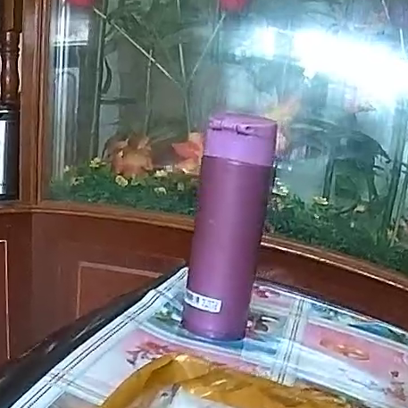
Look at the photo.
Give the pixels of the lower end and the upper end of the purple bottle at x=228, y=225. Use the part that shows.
x=211, y=339 and x=241, y=113
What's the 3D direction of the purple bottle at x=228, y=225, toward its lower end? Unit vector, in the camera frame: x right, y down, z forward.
(-0.14, 0.99, 0.06)
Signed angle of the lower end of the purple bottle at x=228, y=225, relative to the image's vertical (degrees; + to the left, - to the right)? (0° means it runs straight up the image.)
8
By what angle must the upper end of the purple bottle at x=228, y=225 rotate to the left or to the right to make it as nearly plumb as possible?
Turn it 1 deg right.
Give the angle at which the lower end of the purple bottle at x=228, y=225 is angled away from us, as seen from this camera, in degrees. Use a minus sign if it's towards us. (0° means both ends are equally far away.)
5
